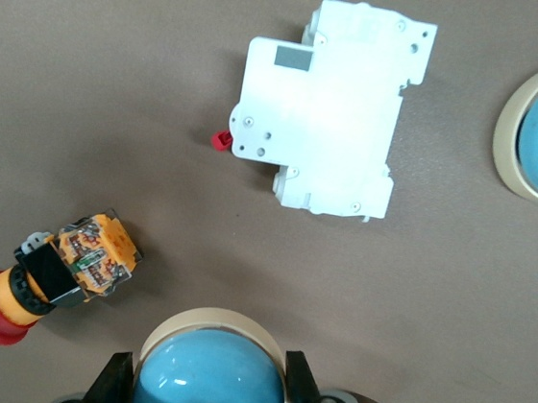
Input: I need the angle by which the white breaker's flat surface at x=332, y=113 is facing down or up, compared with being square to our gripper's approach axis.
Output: 8 degrees down
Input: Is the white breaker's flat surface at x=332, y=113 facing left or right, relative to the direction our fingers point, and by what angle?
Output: 3 degrees left
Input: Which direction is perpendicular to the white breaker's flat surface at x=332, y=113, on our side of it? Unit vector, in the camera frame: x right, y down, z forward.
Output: (0.05, 0.17, -0.98)
